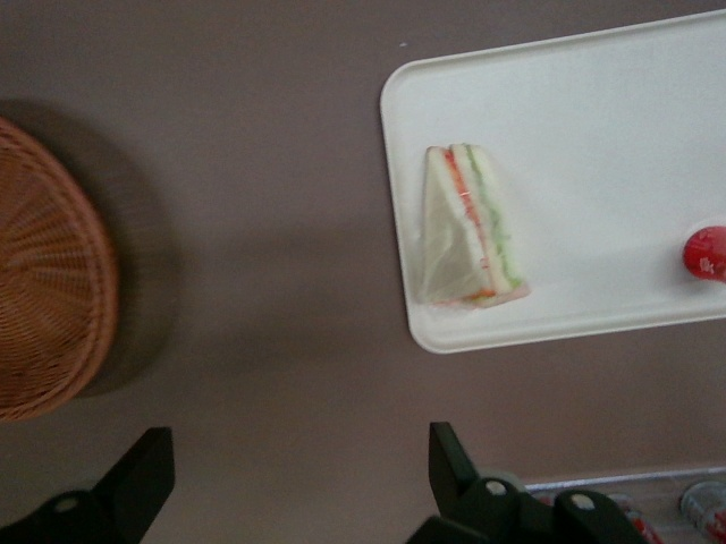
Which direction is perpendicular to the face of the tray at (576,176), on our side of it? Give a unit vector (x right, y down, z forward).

[-0.04, 0.23, -0.97]

